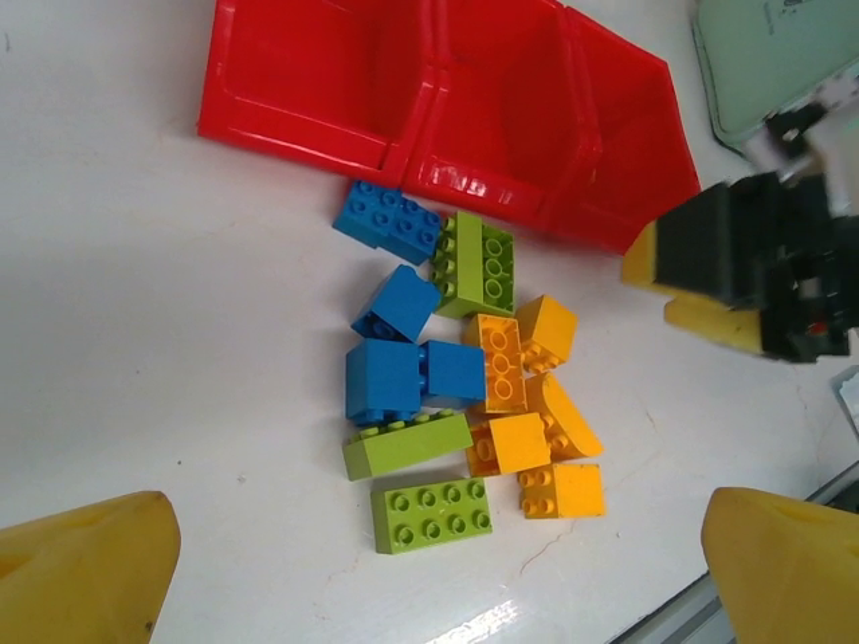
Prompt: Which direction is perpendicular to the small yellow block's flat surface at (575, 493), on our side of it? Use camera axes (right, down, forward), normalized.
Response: x=0.46, y=-0.31, z=-0.83

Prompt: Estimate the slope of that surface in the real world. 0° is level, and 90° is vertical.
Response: 1 degree

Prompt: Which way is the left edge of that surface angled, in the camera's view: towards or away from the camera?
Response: towards

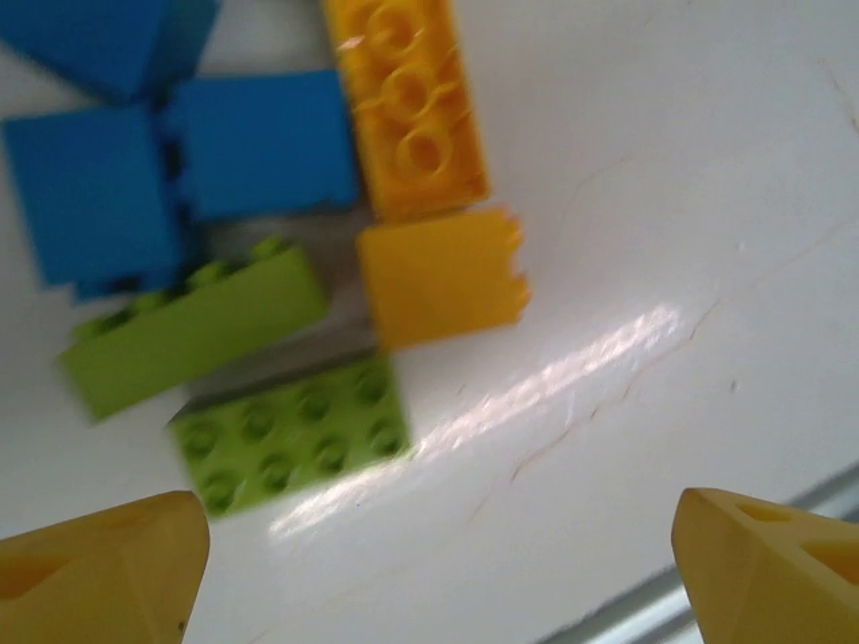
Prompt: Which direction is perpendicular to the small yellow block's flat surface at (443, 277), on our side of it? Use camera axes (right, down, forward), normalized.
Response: x=0.16, y=0.12, z=-0.98

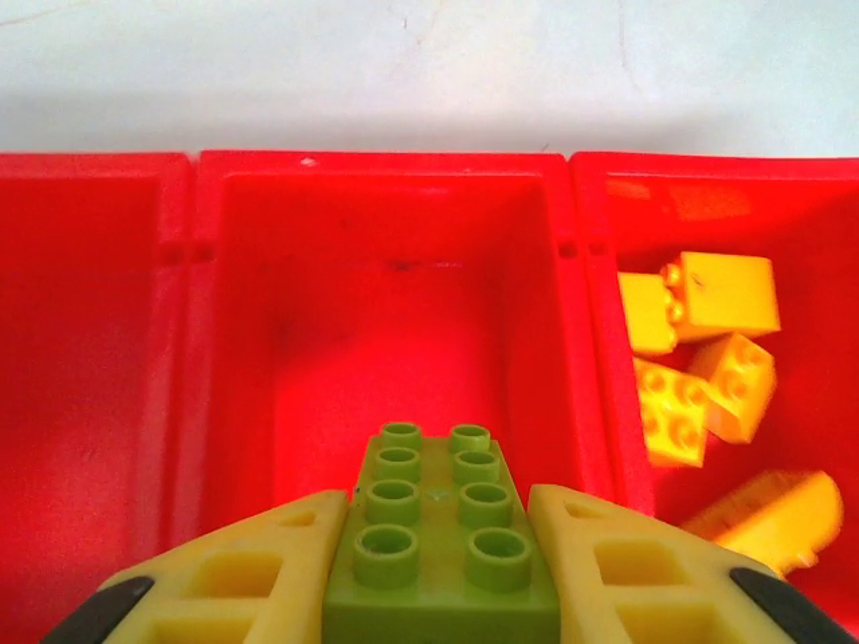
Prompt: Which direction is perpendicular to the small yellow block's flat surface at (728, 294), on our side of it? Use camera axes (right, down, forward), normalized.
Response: x=0.06, y=-0.25, z=-0.97

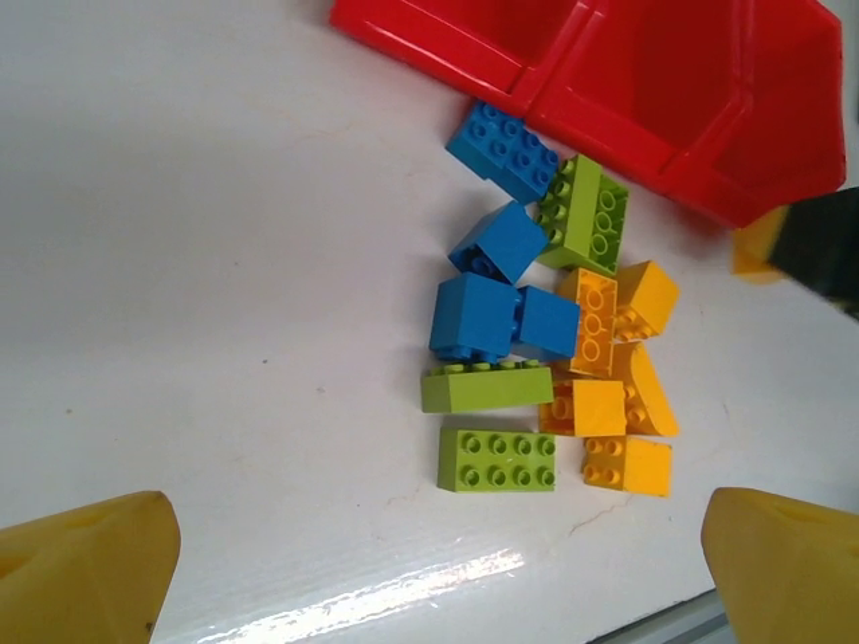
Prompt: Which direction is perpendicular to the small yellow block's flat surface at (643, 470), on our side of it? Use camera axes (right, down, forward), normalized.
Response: x=0.44, y=-0.13, z=-0.89

